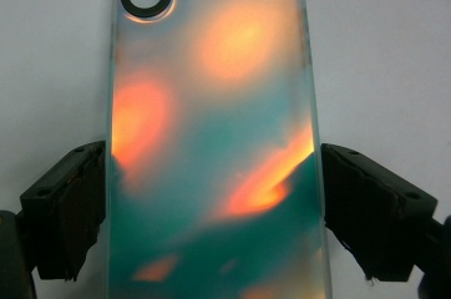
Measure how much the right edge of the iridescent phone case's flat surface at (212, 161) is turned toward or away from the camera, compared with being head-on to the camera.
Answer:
Away by 5°.
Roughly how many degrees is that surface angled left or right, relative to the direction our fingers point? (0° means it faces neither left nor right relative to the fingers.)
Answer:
Left by 1°.
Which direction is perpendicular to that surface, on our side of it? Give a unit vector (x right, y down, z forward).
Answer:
x=0.13, y=-0.14, z=-0.98
